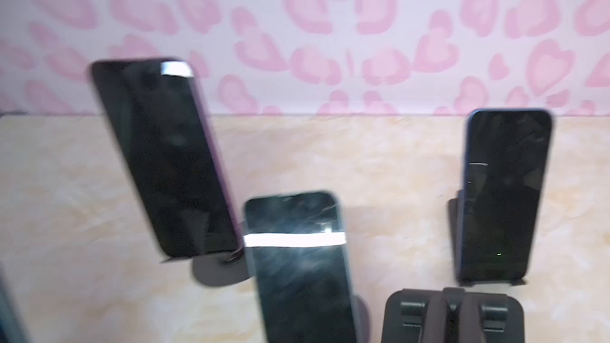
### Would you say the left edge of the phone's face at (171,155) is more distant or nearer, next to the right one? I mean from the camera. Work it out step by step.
Normal (right, down, forward): [-0.22, 0.08, -0.97]
Result: More distant.

